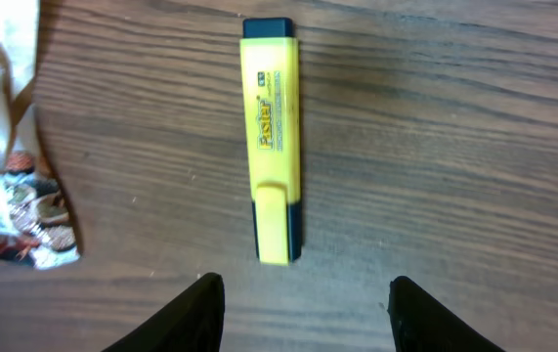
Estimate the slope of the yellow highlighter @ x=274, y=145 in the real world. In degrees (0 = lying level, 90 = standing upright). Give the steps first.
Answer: Ends: upper x=270, y=18; lower x=278, y=265
Axis, lower to upper (right, down, forward): (-0.03, -0.95, -0.31)
Up: (-0.28, 0.29, -0.92)
Result: 1 deg.
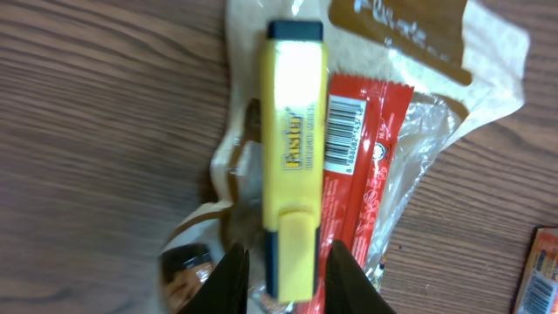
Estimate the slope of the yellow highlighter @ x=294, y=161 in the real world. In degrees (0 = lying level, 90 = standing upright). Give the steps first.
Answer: Ends: upper x=299, y=20; lower x=287, y=302
Axis, lower to upper (right, down, forward): (0.03, -0.98, -0.19)
Up: (0.08, 0.22, -0.97)
Result: 2 deg.
